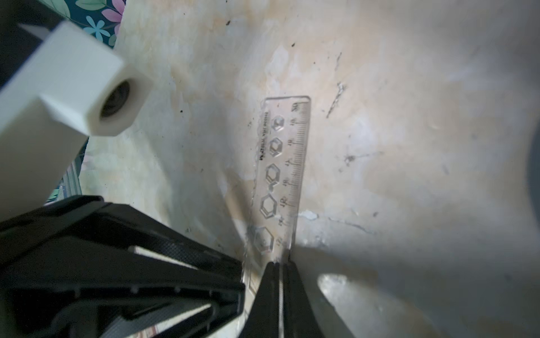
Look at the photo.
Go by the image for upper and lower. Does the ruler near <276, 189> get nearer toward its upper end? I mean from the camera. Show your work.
Ends: upper <291, 93>; lower <260, 295>
Axis, lower to upper (right, down, forward): x=0.16, y=-0.98, z=-0.07
Result: Yes

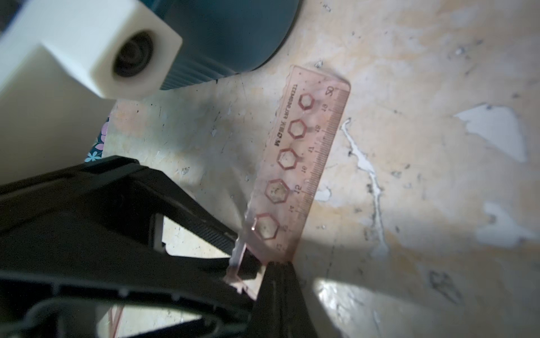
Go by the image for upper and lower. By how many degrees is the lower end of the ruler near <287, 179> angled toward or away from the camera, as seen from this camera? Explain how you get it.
Ends: lower <249, 290>; upper <324, 74>
Axis, upper to lower (right, down, forward): x=-0.34, y=0.94, z=0.08
Result: 7 deg away

